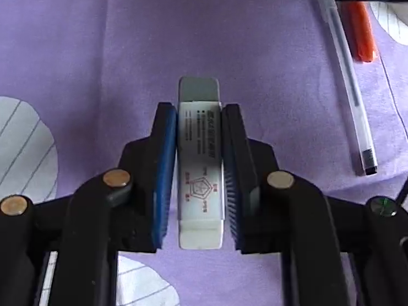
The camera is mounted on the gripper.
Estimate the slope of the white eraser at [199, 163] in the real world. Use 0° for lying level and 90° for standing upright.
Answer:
3°
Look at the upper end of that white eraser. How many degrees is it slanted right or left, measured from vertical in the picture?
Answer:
Left by 1°
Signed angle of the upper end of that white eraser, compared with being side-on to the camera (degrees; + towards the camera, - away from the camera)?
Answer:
-8
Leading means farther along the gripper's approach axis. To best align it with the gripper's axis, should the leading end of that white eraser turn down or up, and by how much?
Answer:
Turn it down by 45°
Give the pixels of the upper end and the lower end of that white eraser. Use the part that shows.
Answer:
[198, 76] and [201, 249]
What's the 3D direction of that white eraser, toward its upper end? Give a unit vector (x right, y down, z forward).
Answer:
(-0.02, -0.99, 0.16)
